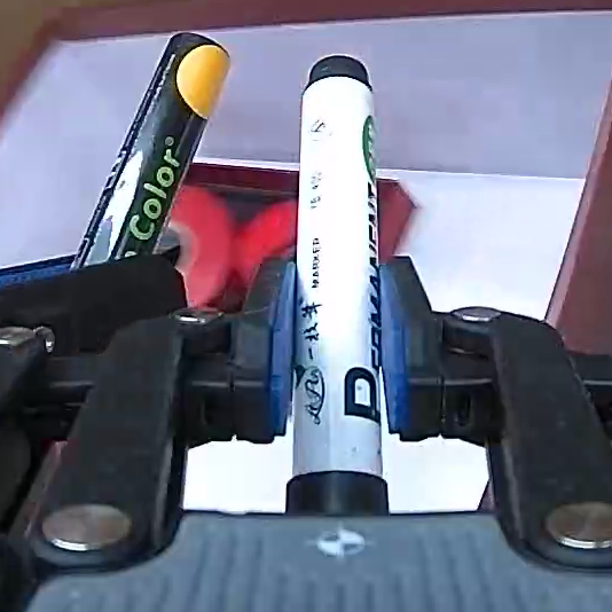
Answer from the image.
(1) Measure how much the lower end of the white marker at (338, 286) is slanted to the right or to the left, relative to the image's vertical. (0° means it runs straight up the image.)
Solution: 0 degrees.
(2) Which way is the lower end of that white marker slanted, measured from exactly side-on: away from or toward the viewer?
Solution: Toward the viewer.
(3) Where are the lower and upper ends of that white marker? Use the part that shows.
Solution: (338, 514) and (338, 56)
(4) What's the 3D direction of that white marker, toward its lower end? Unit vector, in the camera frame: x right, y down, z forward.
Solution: x=-0.03, y=0.81, z=-0.58
